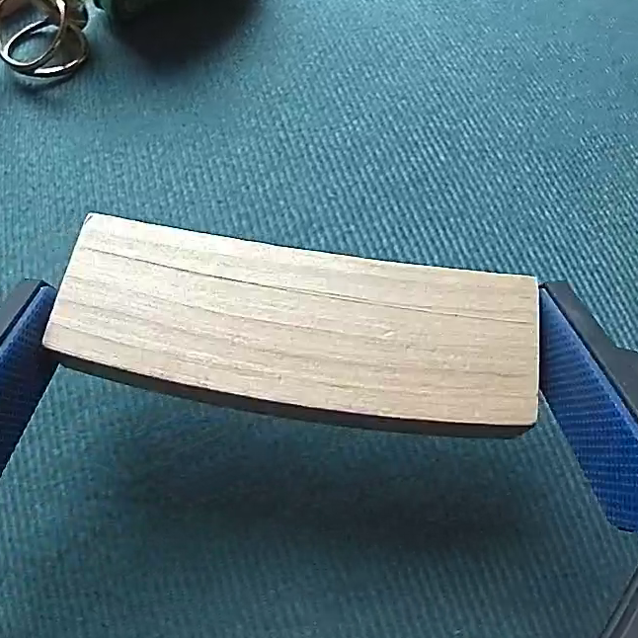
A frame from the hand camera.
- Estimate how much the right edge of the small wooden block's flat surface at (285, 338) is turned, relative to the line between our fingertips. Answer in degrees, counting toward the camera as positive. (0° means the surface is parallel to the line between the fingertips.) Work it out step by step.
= Normal (right, down, forward): (0.04, -0.37, -0.93)
Line between the fingertips: (1.00, -0.01, 0.06)
Result: 1
